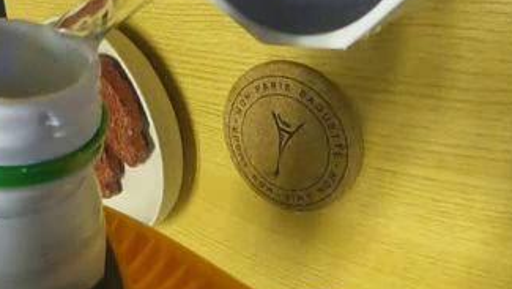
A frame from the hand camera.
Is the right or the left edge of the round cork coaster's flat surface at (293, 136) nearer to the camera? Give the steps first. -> Normal (right, down, forward): x=-0.64, y=0.34, z=-0.68
Result: Right
